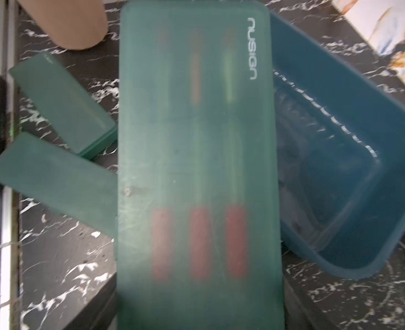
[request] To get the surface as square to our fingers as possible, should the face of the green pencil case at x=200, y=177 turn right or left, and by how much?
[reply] turn it 4 deg left
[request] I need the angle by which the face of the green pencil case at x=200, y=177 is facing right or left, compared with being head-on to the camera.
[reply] 2 deg right
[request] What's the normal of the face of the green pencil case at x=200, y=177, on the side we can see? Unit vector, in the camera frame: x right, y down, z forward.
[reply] x=0.05, y=-0.14, z=-0.99
